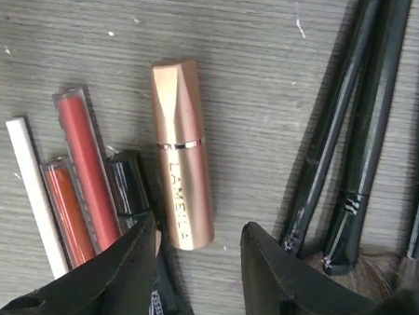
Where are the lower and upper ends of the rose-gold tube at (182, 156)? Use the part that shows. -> (191, 249) and (171, 61)
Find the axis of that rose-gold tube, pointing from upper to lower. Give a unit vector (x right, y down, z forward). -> x=0.08, y=0.95, z=0.29
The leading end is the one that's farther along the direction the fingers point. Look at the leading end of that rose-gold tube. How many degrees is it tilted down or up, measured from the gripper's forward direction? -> Up by 60 degrees
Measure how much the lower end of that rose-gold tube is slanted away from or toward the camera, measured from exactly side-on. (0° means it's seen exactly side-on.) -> Away from the camera by 17 degrees
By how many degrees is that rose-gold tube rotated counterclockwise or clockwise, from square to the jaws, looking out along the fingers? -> Counterclockwise by 6 degrees
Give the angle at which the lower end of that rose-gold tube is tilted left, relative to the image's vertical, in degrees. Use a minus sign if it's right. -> -6
